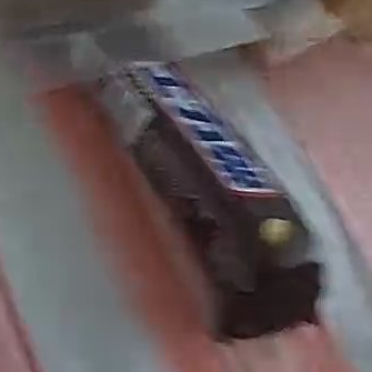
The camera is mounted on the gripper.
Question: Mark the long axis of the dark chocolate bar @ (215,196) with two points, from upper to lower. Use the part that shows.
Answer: (123,64) and (298,332)

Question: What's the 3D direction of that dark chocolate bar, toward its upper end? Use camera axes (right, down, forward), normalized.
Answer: [-0.53, -0.79, 0.30]

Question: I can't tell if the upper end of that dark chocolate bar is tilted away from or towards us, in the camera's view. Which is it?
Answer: away

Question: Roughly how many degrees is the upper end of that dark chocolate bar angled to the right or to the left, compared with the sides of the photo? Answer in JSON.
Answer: {"direction": "left", "degrees": 33}

